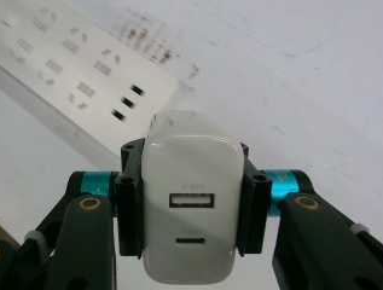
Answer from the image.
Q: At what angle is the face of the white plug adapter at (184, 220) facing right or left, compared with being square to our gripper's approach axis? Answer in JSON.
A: {"direction": "left", "degrees": 1}
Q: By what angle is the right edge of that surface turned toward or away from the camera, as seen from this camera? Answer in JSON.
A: {"direction": "away", "degrees": 6}
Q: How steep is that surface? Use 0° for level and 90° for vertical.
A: 25°.
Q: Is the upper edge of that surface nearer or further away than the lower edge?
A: Nearer.
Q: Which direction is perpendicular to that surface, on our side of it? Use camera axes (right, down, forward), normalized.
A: (0.13, 0.26, -0.96)
